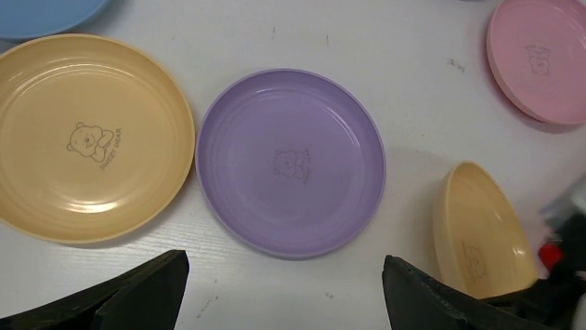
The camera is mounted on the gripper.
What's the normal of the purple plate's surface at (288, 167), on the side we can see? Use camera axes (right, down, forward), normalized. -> [0.21, -0.29, -0.93]
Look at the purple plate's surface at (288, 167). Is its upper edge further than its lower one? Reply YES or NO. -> YES
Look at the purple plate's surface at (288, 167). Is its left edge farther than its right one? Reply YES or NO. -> NO
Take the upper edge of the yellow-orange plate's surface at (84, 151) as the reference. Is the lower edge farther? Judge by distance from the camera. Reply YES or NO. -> NO
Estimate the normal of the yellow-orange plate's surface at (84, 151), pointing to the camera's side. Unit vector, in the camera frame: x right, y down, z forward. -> [0.20, -0.28, -0.94]
